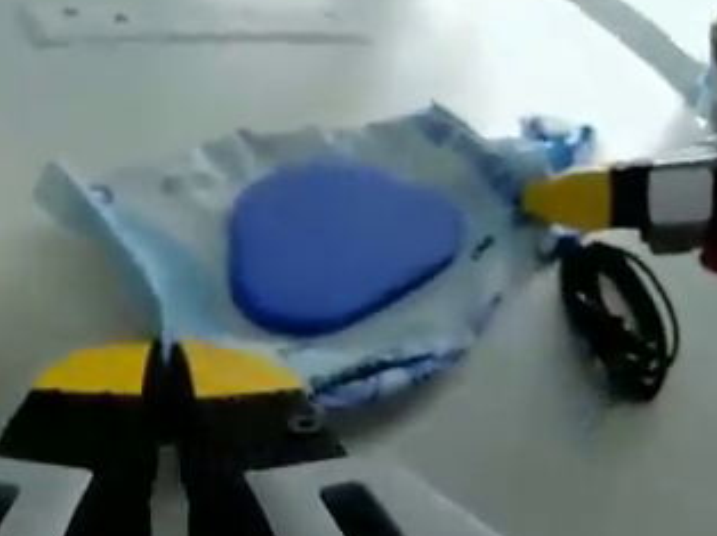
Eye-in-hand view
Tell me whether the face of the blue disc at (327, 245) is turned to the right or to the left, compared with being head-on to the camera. To the right
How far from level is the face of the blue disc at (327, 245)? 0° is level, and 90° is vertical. 5 deg
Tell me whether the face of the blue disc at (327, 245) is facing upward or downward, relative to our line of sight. Upward
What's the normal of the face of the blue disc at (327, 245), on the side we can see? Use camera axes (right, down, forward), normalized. x=0.43, y=-0.53, z=-0.74
